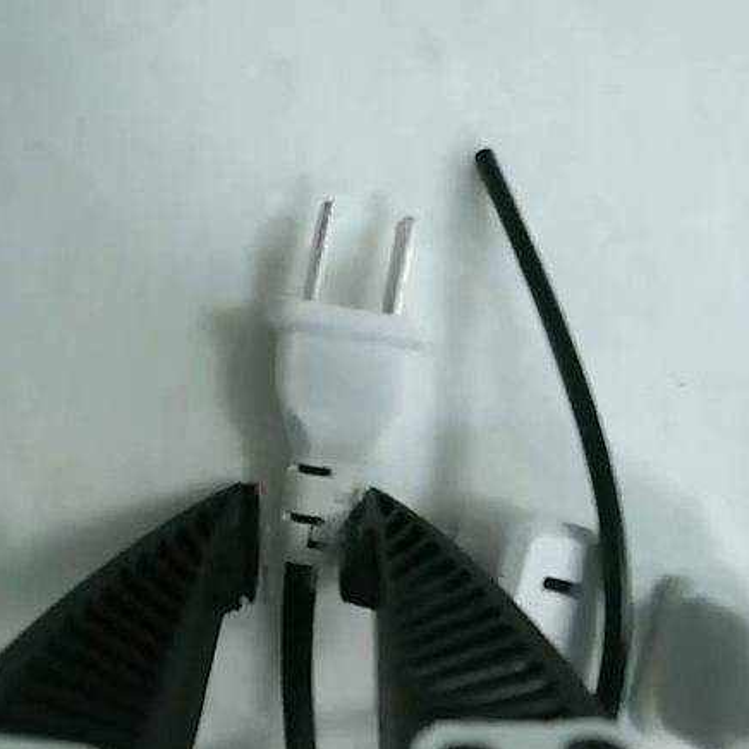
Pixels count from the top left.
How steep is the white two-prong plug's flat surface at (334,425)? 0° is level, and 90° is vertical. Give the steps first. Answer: Normal (right, down, forward): x=0.24, y=0.04, z=-0.97
Up: x=0.24, y=0.01, z=-0.97
Result: 2°
